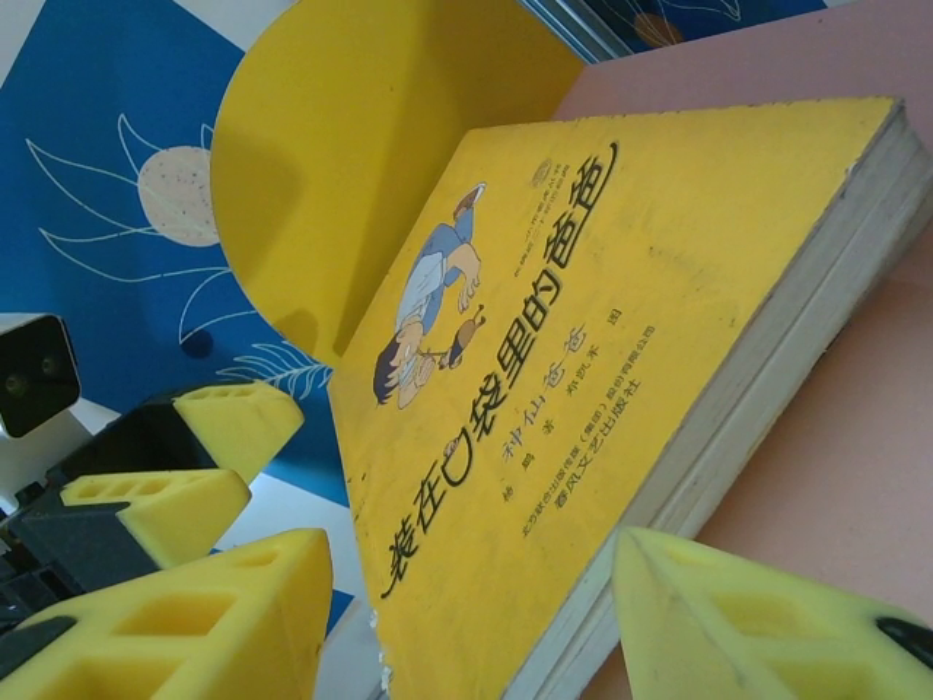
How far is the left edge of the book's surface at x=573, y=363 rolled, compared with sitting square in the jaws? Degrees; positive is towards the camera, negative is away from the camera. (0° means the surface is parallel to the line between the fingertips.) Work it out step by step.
Normal (right, down, forward): (-0.82, -0.41, -0.41)
Line between the fingertips: (1.00, 0.01, 0.00)
Result: -55
